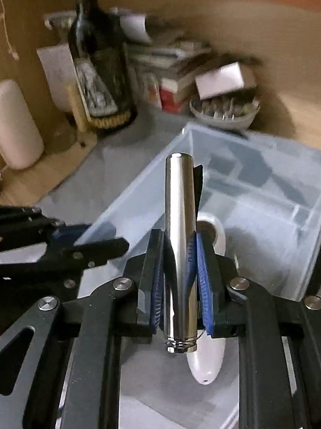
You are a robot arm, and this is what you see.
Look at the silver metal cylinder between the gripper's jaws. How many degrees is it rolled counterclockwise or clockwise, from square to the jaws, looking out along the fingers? 1° counterclockwise
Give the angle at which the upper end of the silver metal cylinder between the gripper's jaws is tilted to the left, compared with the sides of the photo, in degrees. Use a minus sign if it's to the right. 0
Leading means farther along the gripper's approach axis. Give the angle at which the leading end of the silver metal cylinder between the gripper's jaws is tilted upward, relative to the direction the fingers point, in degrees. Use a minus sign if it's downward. 51
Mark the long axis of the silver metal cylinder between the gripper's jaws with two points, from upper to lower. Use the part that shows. column 178, row 153 and column 180, row 353
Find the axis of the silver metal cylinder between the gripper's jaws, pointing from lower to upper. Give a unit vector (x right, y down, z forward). [0.02, -0.96, 0.27]
